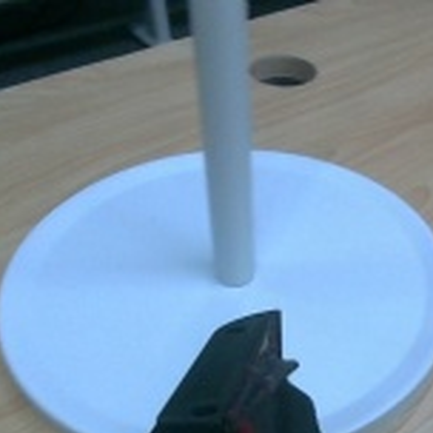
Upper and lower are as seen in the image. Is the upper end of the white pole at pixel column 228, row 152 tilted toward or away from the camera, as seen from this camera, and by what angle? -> toward by 34°
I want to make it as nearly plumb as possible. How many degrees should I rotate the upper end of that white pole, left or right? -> turn it left by 2°
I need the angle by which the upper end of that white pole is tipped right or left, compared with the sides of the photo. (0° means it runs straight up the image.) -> left by 3°
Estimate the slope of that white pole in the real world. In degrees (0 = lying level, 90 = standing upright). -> 88°
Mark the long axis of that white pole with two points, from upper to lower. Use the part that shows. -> column 218, row 0 and column 236, row 286
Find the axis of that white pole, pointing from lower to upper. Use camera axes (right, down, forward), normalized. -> x=-0.05, y=-0.79, z=-0.61
